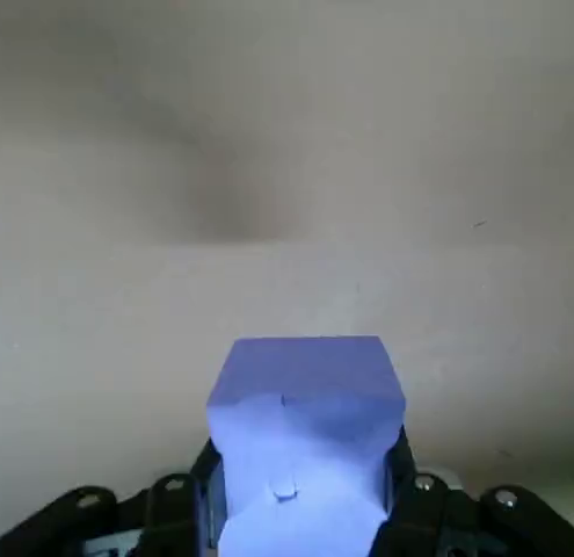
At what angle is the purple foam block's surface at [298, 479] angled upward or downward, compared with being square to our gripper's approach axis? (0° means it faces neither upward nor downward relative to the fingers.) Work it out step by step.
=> Normal (right, down, forward): x=-0.03, y=0.12, z=-0.99
Fingers: x=0.12, y=-0.11, z=0.99
Result: downward by 1 degree
